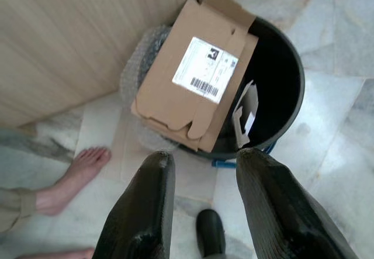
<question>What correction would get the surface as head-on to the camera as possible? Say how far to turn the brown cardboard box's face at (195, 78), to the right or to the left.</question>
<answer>Turn it 9 degrees to the left</answer>
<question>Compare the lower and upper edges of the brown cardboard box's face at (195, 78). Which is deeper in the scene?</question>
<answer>The upper edge</answer>
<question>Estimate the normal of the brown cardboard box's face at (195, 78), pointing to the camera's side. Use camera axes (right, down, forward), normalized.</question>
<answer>x=0.11, y=-0.25, z=-0.96</answer>
